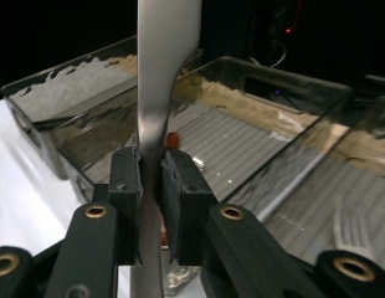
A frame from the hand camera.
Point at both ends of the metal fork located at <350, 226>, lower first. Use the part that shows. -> <356, 259> and <345, 196>
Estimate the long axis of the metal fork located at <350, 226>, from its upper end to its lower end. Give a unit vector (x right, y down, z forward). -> [-0.25, 0.63, -0.74]
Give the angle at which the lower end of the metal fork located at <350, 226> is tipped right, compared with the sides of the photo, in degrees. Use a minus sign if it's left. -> 10
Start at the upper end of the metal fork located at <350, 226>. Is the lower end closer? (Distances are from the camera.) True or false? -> true
